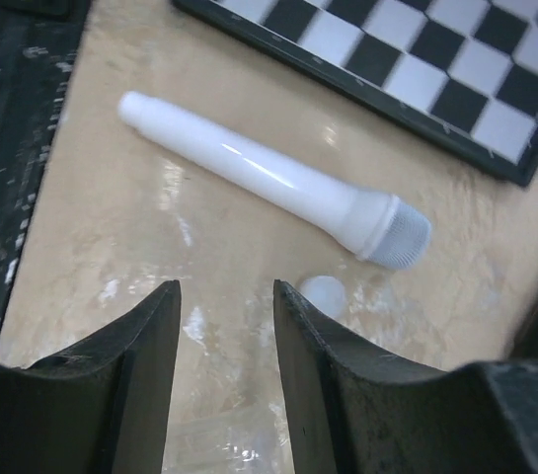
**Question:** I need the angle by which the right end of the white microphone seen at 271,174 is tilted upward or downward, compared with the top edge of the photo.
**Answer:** down by 26 degrees

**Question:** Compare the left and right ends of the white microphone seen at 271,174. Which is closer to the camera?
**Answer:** right

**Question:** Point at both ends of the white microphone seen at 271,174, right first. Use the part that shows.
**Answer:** 424,250 and 120,101

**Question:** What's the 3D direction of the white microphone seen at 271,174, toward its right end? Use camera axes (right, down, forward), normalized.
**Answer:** [0.88, 0.46, -0.10]

